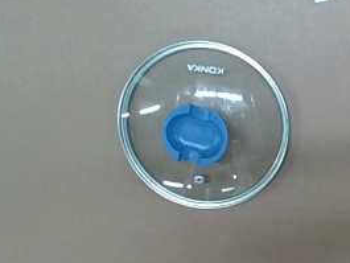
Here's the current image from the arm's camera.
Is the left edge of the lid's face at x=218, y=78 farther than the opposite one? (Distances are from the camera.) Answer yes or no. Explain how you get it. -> Normal (right, down, forward): [-0.26, 0.16, -0.95]
Result: Yes
